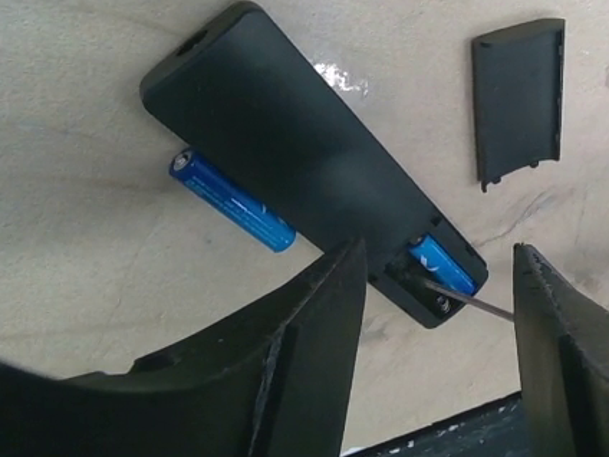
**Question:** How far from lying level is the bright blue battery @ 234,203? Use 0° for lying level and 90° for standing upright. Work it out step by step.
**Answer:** Ends: left 175,157; right 290,245
Axis, right to left (right, down, forward): (-0.65, -0.54, -0.54)
Up: (0.35, 0.49, -0.80)
Result: 4°.

